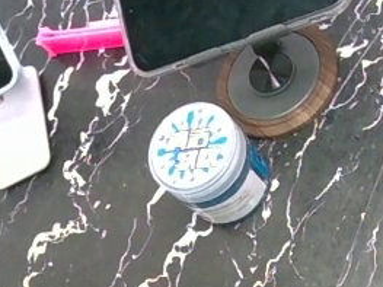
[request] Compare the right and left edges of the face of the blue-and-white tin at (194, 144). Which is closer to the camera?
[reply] right
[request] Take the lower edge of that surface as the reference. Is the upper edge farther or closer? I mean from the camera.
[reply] farther
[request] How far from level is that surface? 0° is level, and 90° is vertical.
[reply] 1 degree
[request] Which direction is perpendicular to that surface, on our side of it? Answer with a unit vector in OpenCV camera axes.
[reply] x=-0.43, y=-0.38, z=-0.82
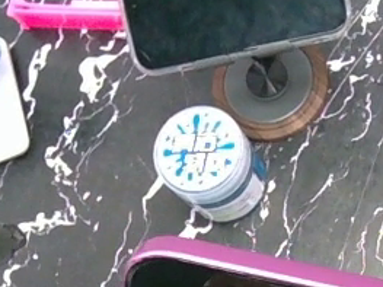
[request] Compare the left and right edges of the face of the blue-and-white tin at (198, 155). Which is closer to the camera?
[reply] right
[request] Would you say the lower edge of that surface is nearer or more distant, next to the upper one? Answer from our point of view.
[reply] nearer
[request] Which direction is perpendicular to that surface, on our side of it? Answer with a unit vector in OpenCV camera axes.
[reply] x=-0.34, y=-0.35, z=-0.87
